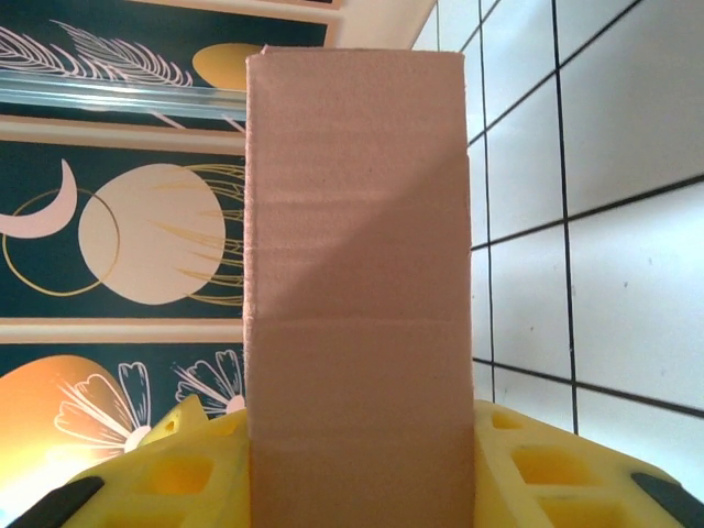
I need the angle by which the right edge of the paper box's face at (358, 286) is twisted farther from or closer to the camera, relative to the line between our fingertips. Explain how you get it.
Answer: Normal (right, down, forward): (0.00, -0.05, -1.00)
Line between the fingertips: (1.00, -0.02, -0.01)
Result: 1° farther
